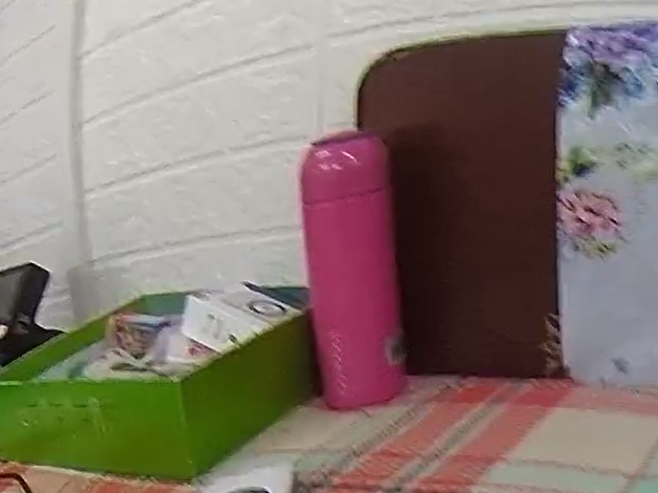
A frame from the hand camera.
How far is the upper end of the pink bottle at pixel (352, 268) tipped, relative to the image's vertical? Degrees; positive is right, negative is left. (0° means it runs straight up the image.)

-5

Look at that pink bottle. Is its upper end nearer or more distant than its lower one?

nearer

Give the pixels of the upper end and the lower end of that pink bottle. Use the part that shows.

(345, 132) and (368, 405)

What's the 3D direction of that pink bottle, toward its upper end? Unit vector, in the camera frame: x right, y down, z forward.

x=-0.15, y=-0.98, z=-0.16

